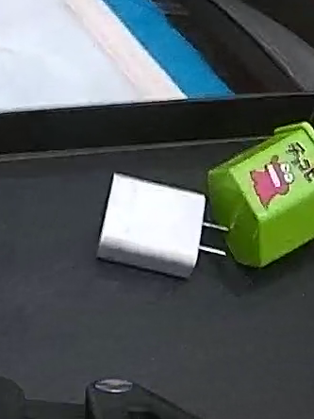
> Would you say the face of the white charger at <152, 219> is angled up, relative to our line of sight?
Yes
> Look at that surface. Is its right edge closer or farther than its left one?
Farther
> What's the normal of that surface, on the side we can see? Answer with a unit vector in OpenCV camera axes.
[0.22, -0.47, -0.86]
